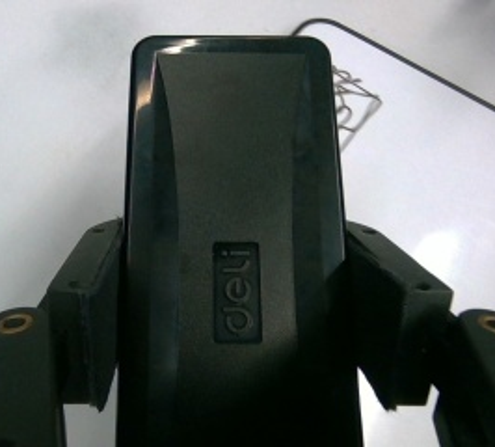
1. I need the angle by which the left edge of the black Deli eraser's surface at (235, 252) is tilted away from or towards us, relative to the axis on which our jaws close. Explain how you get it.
Normal (right, down, forward): x=0.15, y=-0.20, z=-0.97
Line between the fingertips: x=0.99, y=0.00, z=0.13
Result: 1 deg towards us.
